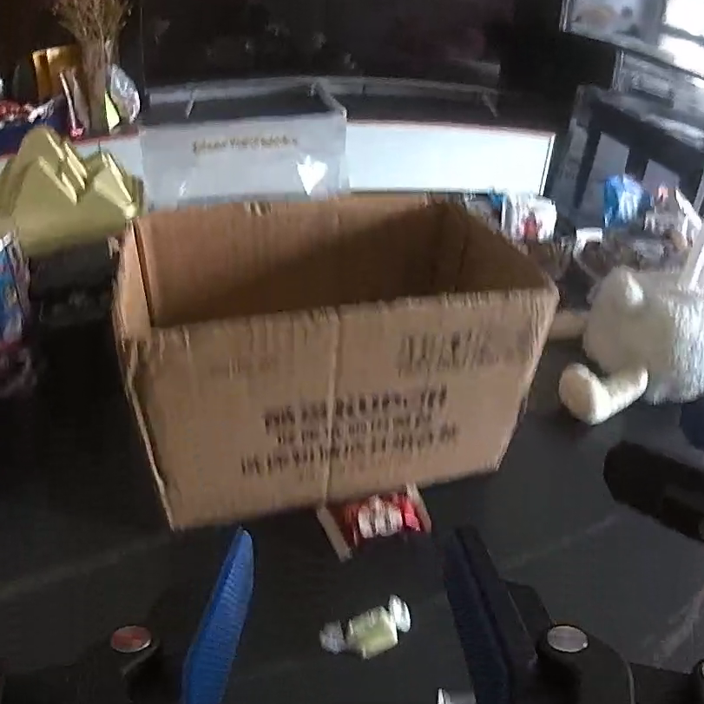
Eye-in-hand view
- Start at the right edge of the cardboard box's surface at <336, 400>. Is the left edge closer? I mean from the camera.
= Yes
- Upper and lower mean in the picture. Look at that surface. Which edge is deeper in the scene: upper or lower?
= The lower edge
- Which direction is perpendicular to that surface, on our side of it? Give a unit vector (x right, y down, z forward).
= (0.27, 0.61, -0.74)
